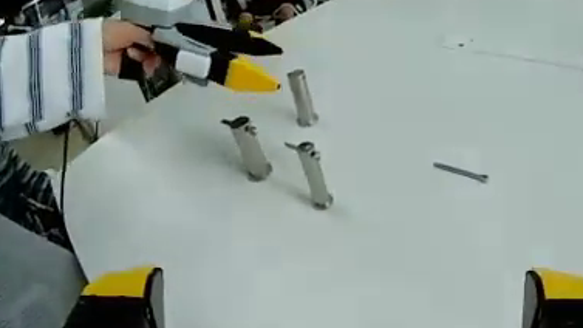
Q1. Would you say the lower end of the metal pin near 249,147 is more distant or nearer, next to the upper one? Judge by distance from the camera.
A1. more distant

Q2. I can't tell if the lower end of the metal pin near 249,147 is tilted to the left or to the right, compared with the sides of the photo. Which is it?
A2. right

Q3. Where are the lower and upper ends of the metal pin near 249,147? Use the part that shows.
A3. 263,179 and 237,115

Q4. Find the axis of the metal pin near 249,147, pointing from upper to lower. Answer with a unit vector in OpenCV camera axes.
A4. (0.25, 0.76, 0.60)

